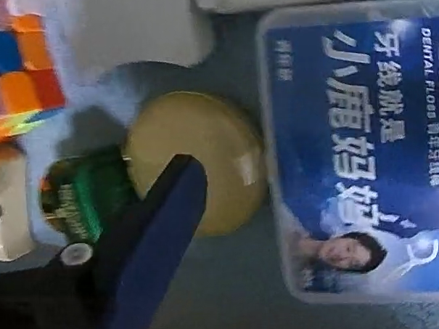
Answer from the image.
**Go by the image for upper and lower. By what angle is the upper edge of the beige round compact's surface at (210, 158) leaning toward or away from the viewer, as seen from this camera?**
13° toward.

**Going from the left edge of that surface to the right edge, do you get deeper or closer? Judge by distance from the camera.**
Closer.

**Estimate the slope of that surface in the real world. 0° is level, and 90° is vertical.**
15°.

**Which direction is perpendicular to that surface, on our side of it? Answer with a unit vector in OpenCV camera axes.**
[-0.20, 0.23, -0.95]

